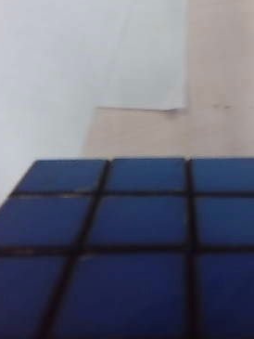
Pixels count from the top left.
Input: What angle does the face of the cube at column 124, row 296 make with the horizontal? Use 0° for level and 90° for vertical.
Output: 67°
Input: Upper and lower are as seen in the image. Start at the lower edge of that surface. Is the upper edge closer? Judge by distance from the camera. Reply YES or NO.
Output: NO
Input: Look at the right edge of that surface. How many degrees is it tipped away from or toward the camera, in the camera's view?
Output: 4° toward the camera
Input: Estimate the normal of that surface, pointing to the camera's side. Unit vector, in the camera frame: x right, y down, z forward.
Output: (-0.04, -0.87, -0.49)
